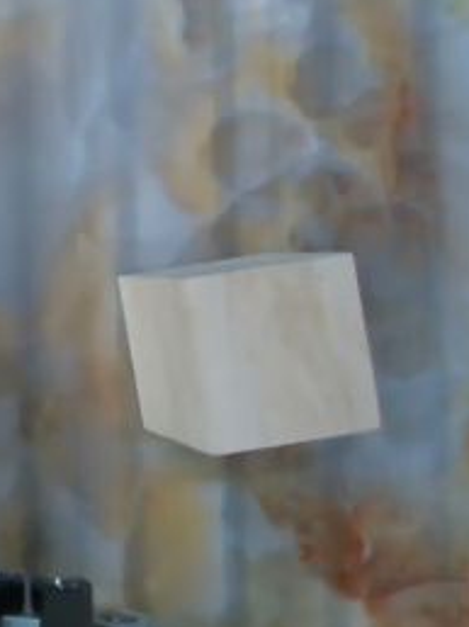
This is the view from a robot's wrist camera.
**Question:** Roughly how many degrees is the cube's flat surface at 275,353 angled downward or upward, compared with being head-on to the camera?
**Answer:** downward by 5°

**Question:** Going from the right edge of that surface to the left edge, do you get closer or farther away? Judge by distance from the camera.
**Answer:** closer

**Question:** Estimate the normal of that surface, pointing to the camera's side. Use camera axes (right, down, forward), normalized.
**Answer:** [0.45, 0.05, -0.89]

